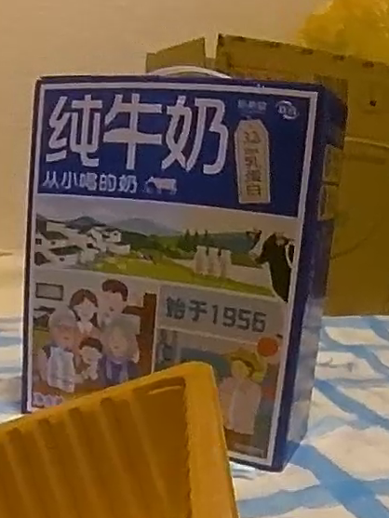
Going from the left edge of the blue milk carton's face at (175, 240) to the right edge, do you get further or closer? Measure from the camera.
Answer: Closer.
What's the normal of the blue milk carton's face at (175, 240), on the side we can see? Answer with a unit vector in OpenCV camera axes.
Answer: x=-0.35, y=0.09, z=-0.93
